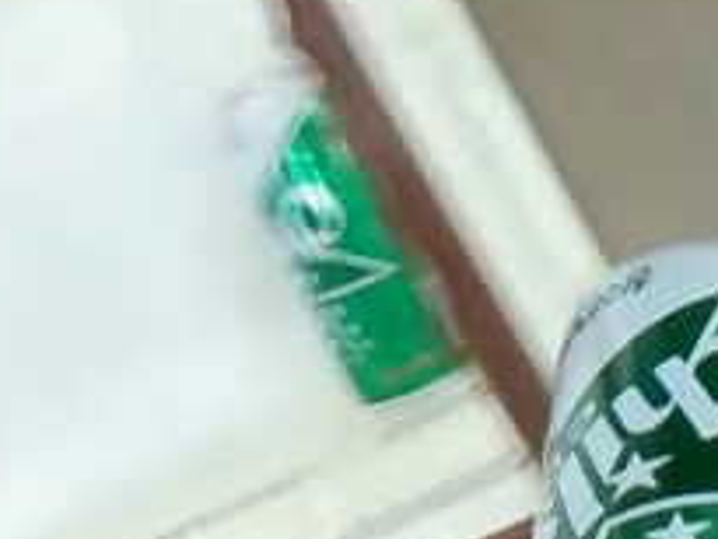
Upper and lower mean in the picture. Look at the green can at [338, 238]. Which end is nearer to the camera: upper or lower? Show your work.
Ends: upper [264, 83]; lower [415, 391]
Axis, lower to upper (right, down, forward): (-0.44, -0.88, -0.19)
Result: upper

